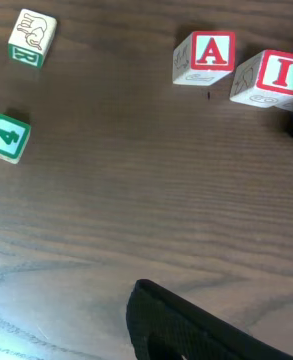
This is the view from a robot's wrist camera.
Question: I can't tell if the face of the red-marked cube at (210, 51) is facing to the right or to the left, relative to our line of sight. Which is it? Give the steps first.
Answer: Normal (right, down, forward): [0.33, -0.04, -0.94]
Result: Right

